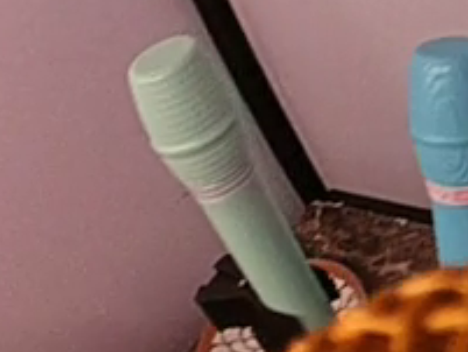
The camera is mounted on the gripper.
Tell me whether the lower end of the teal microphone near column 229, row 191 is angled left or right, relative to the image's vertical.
Right.
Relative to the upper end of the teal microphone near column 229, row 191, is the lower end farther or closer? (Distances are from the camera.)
Farther.
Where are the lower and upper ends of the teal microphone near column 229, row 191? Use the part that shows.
column 313, row 332 and column 155, row 44
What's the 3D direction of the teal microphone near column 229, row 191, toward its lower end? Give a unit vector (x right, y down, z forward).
x=0.39, y=0.73, z=0.56
